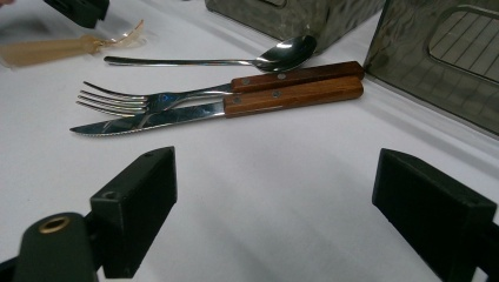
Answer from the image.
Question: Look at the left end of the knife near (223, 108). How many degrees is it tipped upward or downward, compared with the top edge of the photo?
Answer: 10° downward

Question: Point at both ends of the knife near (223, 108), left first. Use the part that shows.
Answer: (72, 134) and (362, 85)

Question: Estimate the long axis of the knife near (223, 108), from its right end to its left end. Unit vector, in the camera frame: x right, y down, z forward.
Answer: x=-0.99, y=0.17, z=-0.01

